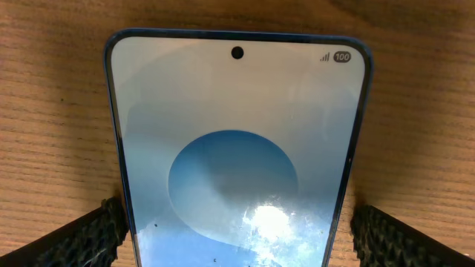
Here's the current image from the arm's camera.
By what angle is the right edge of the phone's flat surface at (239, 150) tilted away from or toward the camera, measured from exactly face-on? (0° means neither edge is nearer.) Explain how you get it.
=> Normal (right, down, forward): x=-0.01, y=0.36, z=-0.93
Result: 0°
